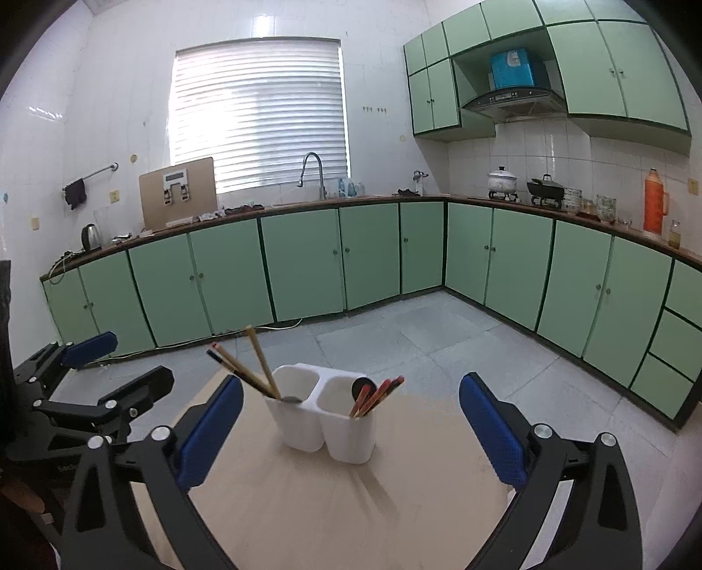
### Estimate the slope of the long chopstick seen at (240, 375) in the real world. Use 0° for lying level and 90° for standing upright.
58 degrees

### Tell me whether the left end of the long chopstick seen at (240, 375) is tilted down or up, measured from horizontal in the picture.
Up

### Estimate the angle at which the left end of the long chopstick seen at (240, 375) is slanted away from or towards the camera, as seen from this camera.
Towards the camera by 31 degrees

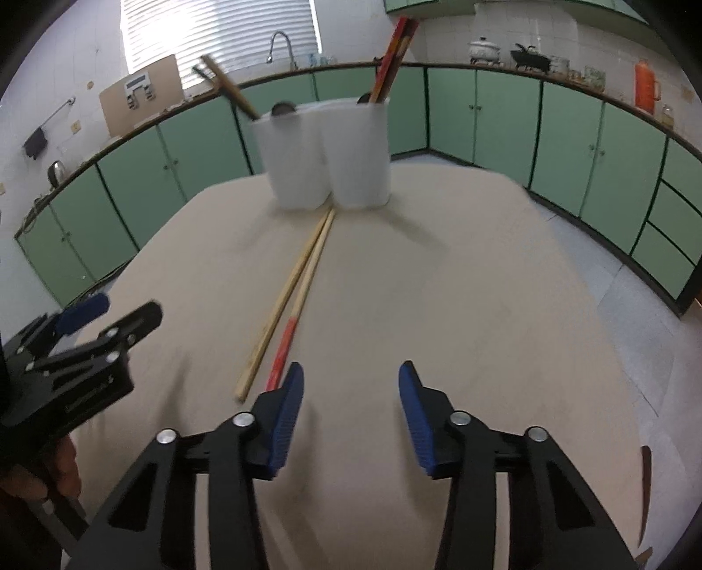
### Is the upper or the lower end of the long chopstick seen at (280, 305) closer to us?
The lower end

